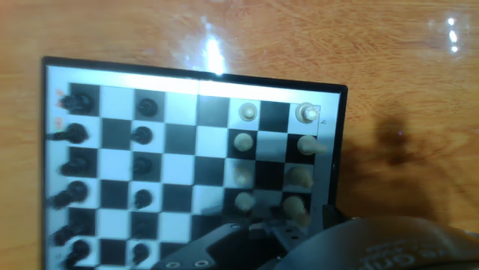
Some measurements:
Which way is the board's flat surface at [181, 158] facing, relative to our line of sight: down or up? down
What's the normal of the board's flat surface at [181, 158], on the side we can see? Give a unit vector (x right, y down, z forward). [0.05, 0.12, -0.99]
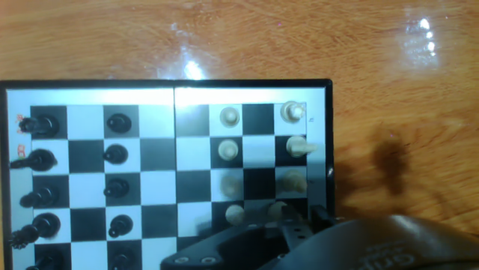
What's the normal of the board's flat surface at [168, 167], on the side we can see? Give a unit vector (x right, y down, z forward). [0.08, 0.01, -1.00]
